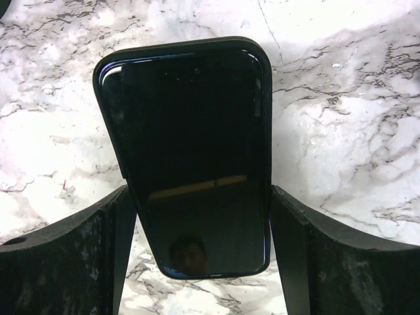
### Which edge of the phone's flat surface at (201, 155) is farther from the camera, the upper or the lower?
lower

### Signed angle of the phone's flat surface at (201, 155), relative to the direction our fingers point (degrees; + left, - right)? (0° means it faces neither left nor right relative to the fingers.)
0

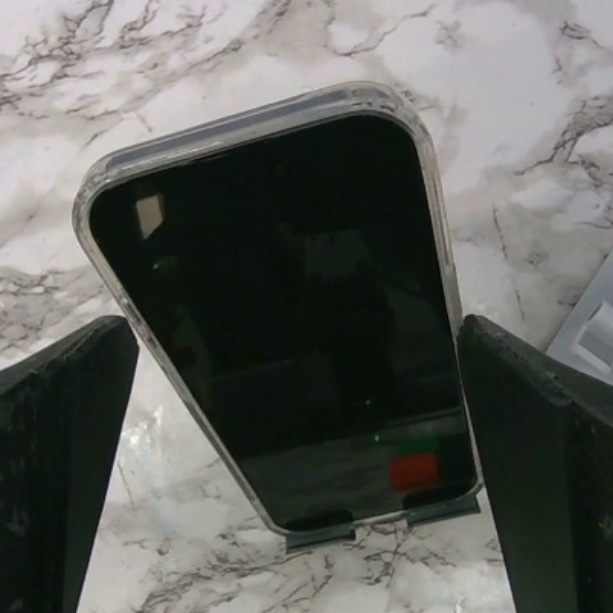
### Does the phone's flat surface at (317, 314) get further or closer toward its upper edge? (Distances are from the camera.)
closer

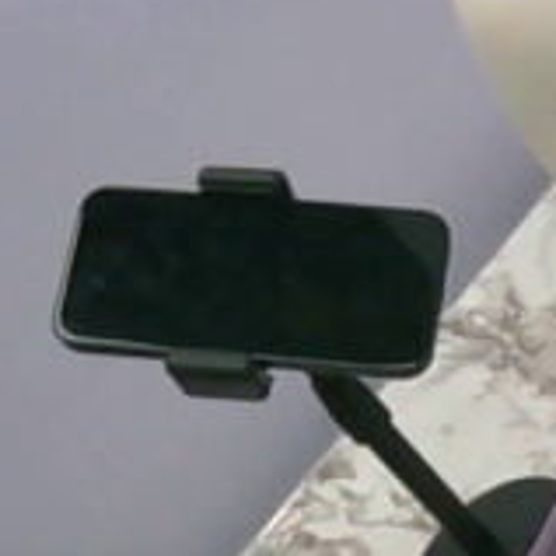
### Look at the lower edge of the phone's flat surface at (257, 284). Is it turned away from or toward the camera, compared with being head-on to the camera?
toward

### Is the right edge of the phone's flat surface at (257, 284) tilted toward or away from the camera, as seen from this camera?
toward

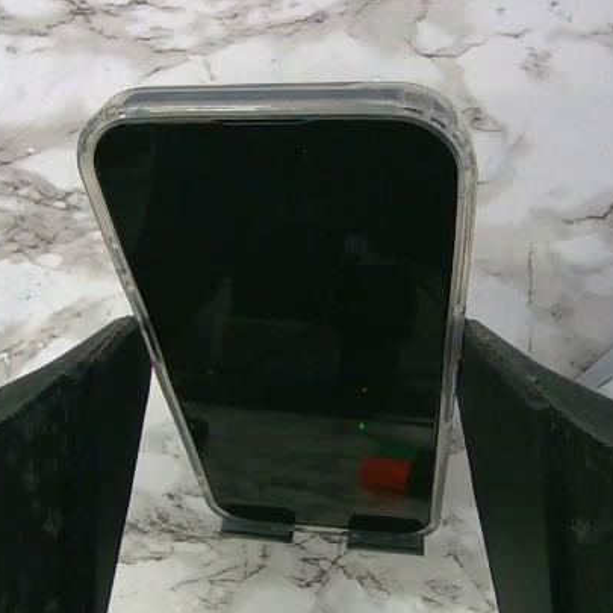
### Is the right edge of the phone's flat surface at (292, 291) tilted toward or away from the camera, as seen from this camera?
toward

